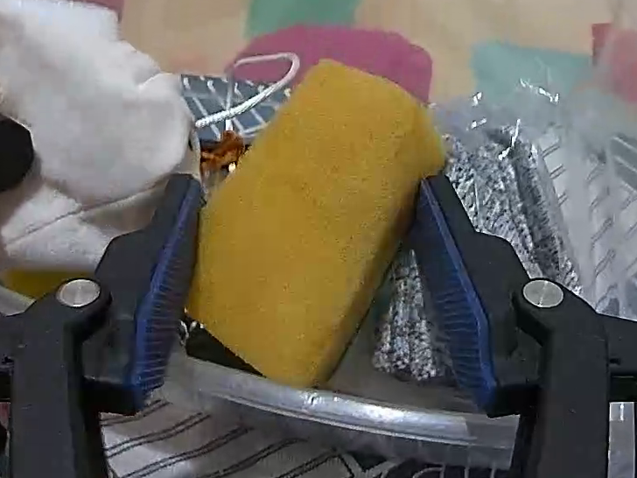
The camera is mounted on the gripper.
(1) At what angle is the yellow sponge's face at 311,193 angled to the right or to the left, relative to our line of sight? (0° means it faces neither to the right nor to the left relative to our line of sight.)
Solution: To the left by 16°
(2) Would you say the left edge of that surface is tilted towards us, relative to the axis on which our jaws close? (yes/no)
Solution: No
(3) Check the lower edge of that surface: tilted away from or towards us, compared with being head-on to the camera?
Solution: Towards us
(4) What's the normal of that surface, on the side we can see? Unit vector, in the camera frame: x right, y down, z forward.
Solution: [-0.24, -0.34, -0.91]
